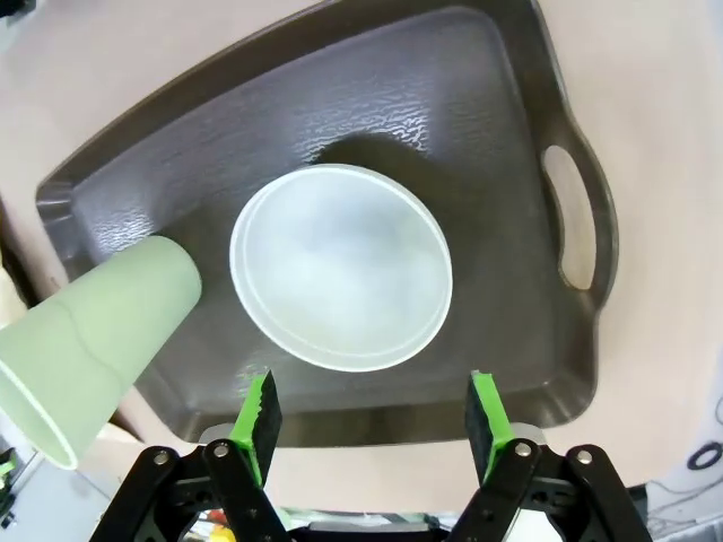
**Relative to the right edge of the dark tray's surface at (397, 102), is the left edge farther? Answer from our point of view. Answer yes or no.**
Yes.

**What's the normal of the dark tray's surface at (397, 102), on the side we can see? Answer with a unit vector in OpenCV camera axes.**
x=-0.22, y=0.47, z=-0.86

